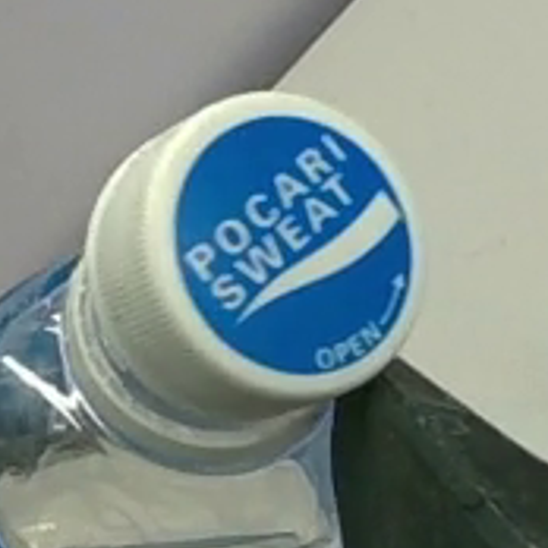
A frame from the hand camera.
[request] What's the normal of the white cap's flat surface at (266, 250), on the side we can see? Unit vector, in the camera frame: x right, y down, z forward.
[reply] [0.32, -0.22, -0.92]
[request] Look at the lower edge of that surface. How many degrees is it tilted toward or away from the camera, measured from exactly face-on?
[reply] 14° toward.
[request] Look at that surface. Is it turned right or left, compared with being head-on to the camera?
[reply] Right.
